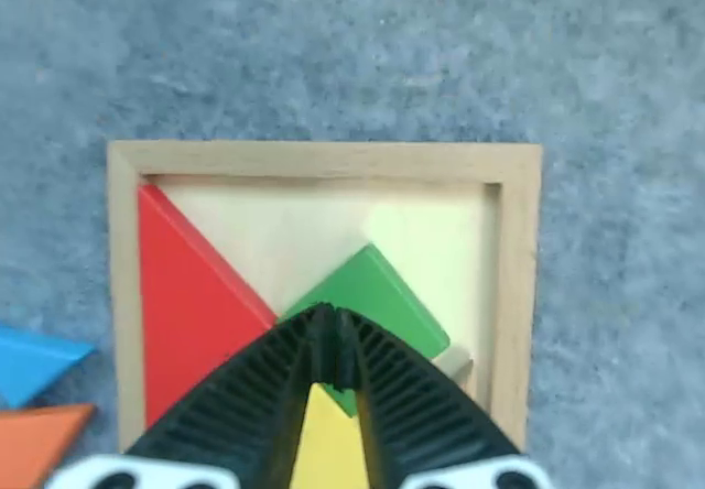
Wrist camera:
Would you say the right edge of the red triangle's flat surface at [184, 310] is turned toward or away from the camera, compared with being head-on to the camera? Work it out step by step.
Normal (right, down, forward): [-0.18, 0.14, -0.97]
Result: Toward.
